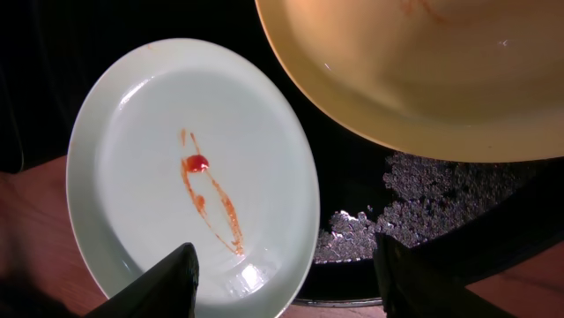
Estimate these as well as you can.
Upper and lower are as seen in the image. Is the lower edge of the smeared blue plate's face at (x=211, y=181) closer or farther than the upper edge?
farther

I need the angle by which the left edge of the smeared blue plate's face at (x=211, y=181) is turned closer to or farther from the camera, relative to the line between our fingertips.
22° farther

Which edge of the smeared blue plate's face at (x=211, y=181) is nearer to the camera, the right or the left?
right

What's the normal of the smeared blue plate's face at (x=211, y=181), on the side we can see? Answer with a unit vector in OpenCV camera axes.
(-0.38, 0.16, -0.91)

